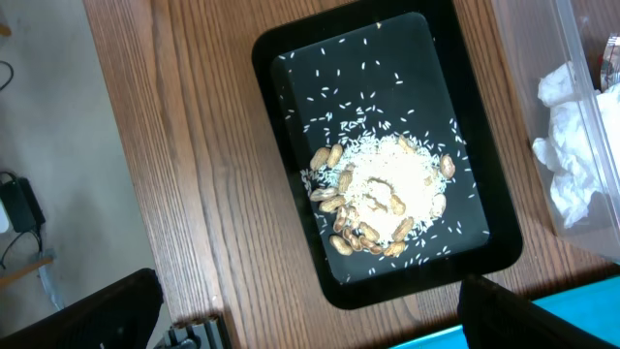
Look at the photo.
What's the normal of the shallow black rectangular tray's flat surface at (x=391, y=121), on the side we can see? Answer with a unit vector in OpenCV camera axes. [-0.07, 0.03, -1.00]
